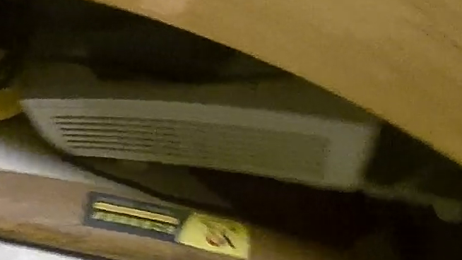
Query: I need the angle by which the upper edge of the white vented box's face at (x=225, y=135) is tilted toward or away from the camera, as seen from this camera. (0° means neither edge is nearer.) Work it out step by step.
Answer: Normal (right, down, forward): (-0.26, 0.63, -0.73)
Result: toward the camera by 42 degrees
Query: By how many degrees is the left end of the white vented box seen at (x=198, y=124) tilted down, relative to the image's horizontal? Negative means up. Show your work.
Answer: Ends: left (x=20, y=118); right (x=375, y=147)
Result: -5
